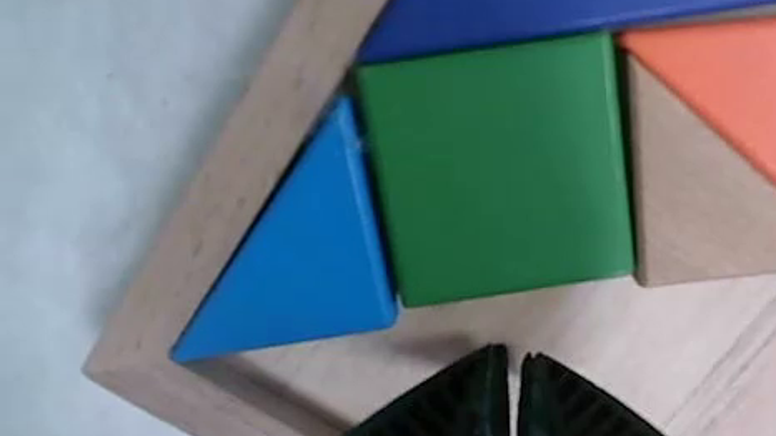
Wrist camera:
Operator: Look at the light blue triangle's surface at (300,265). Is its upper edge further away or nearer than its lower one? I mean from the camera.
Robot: nearer
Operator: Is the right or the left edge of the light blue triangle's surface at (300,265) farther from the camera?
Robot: left
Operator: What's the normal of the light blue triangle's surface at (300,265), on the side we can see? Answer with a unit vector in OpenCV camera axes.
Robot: x=-0.17, y=0.19, z=-0.97
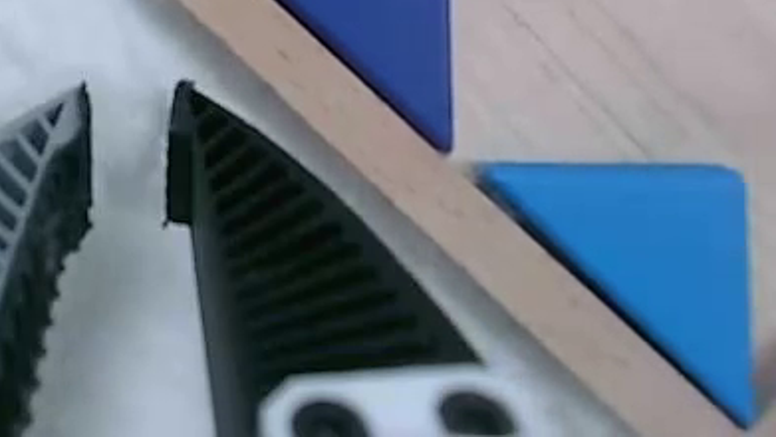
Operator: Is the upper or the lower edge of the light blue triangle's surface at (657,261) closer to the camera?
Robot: upper
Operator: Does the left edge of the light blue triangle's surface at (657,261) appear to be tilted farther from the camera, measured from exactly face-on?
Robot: no
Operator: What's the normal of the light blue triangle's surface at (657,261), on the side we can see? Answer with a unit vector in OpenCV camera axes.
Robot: x=0.15, y=0.20, z=-0.97
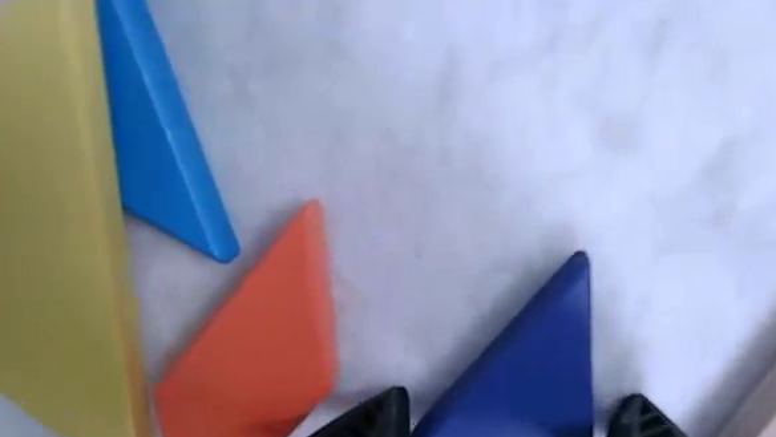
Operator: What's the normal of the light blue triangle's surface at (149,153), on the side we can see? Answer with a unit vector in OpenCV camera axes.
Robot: x=-0.17, y=0.23, z=-0.96
